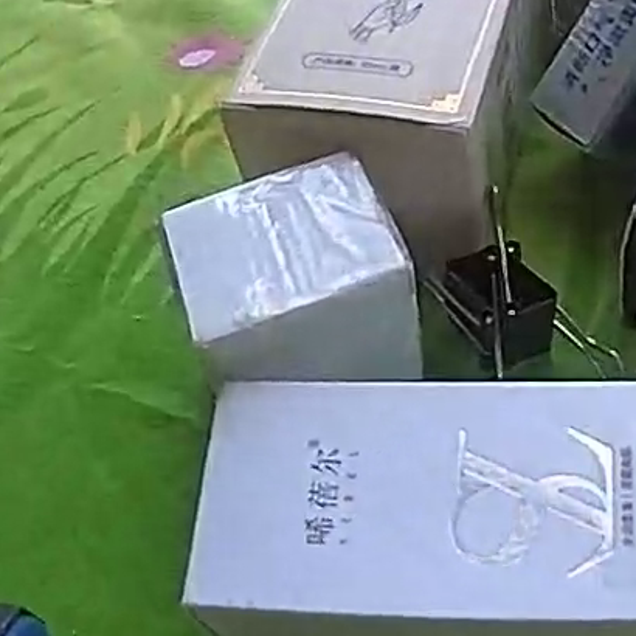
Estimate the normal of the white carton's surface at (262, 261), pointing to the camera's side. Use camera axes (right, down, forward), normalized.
[-0.18, -0.54, -0.82]
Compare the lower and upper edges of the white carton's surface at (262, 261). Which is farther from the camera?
upper
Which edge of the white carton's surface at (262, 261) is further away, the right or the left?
left
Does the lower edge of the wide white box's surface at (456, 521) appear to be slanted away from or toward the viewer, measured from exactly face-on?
toward
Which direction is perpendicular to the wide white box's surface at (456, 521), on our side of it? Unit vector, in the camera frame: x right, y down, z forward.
[-0.21, -0.54, -0.82]
